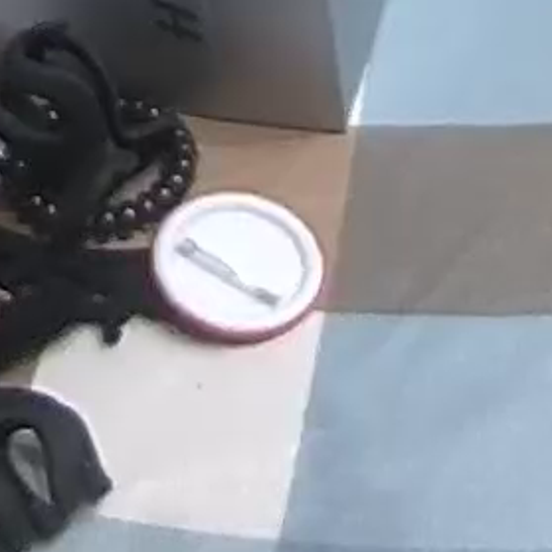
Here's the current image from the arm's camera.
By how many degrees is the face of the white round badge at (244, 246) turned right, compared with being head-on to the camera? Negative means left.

11

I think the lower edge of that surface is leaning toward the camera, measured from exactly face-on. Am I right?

yes

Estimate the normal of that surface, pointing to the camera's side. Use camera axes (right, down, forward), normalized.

(0.18, -0.46, -0.87)

